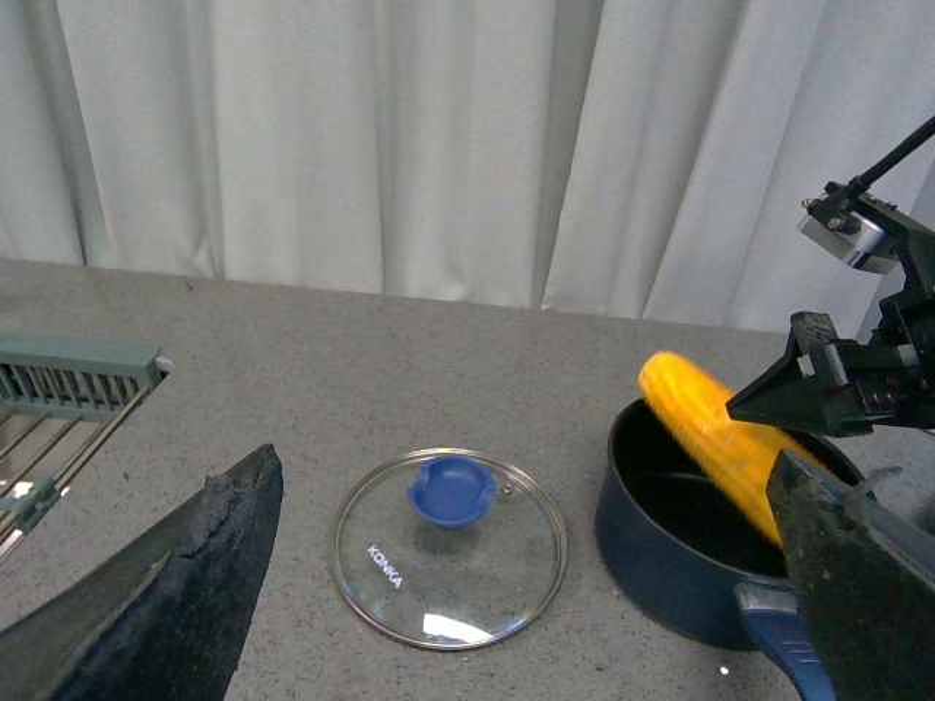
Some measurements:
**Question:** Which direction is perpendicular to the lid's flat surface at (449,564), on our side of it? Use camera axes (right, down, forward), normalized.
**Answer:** [0.07, -0.84, -0.54]

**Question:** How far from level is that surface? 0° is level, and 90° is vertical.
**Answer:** 0°

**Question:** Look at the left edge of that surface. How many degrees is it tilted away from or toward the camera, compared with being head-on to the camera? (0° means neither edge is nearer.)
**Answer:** 3° toward

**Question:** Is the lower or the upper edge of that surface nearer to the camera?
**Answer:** lower

